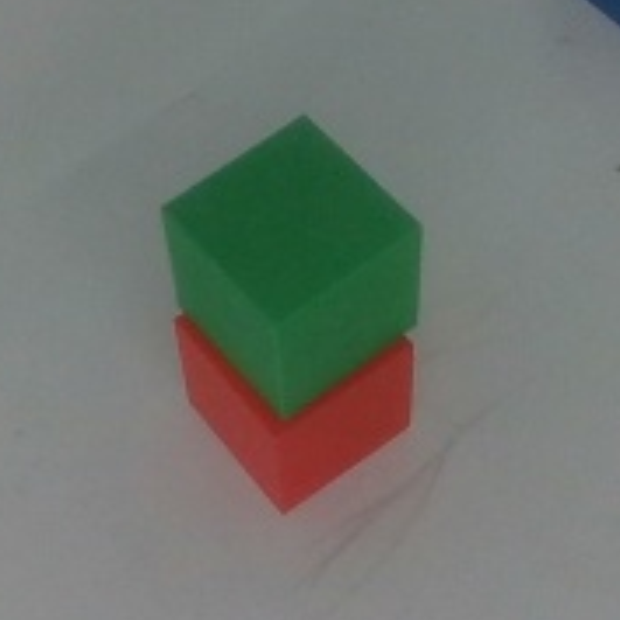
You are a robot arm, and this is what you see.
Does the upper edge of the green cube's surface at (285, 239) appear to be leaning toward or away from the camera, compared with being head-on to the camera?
away
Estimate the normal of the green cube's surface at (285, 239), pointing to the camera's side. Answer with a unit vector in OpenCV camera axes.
(-0.01, -0.46, -0.89)
